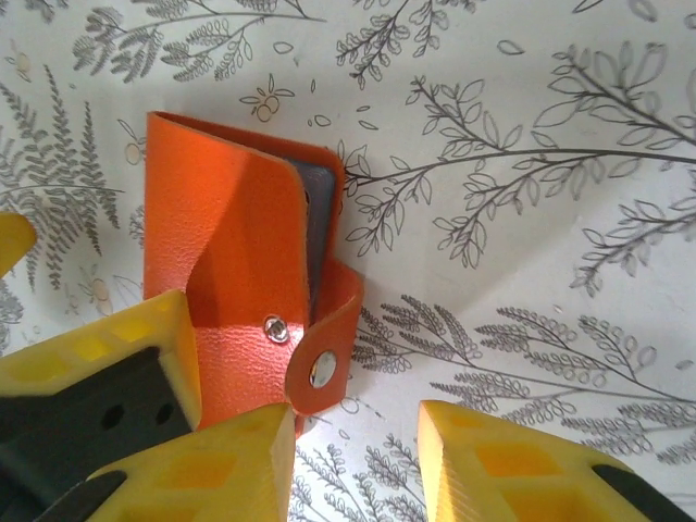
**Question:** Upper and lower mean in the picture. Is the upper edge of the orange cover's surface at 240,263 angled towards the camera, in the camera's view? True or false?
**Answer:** true

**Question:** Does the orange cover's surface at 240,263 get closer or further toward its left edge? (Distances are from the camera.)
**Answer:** further

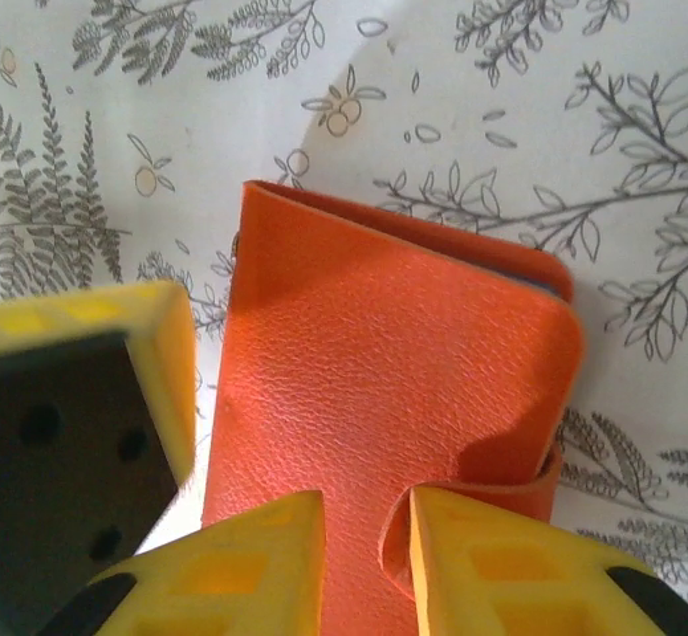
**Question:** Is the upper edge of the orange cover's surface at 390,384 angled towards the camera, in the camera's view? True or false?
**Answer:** true

